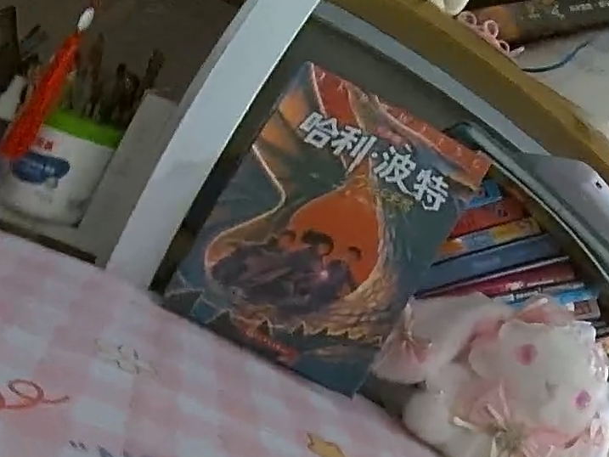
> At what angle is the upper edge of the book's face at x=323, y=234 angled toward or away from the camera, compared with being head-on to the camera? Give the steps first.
Normal (right, down, forward): [0.04, -0.18, -0.98]
Result: 10° away
